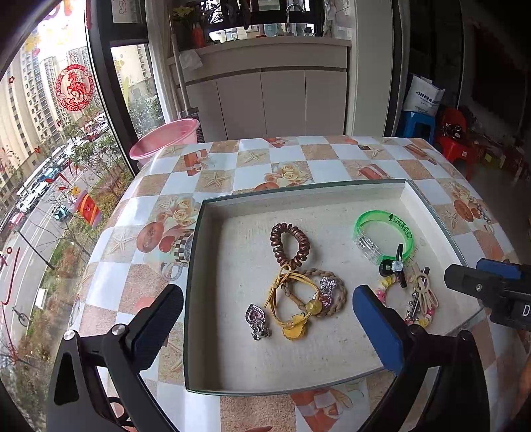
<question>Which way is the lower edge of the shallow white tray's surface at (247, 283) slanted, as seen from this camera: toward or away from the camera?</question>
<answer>Toward the camera</answer>
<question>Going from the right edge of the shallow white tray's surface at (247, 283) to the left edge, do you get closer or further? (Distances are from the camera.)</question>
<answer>Further</answer>
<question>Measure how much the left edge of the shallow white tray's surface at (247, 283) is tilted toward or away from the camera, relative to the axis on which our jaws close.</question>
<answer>Away from the camera by 7°</answer>
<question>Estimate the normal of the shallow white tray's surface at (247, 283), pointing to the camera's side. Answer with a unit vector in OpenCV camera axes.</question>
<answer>[-0.11, -0.70, -0.71]</answer>
